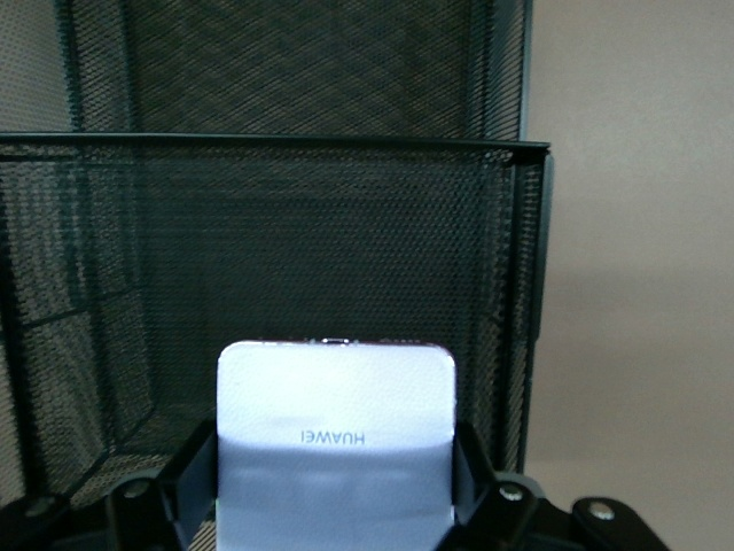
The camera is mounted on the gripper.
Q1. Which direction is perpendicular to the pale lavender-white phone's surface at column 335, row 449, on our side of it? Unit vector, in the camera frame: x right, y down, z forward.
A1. x=-0.02, y=-0.11, z=-0.99

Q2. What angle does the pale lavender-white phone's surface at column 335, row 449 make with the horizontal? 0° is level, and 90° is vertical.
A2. 16 degrees.

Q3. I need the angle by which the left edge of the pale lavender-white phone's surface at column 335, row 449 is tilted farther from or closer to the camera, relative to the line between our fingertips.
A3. Farther by 1 degree.

